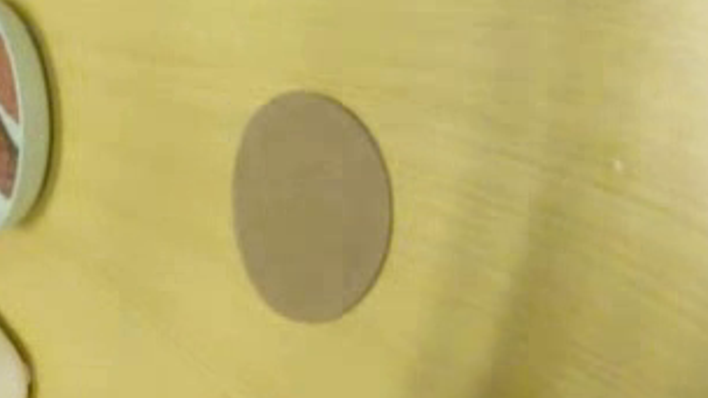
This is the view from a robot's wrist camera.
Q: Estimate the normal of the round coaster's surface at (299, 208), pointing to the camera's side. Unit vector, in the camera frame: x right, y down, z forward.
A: x=-0.69, y=0.11, z=-0.71
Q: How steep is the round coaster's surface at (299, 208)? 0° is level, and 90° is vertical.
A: 1°.
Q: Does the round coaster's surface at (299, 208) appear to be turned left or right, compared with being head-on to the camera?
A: Left.
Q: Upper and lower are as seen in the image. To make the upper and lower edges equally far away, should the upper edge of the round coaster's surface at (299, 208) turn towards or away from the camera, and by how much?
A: Turn it 9° away from the camera.
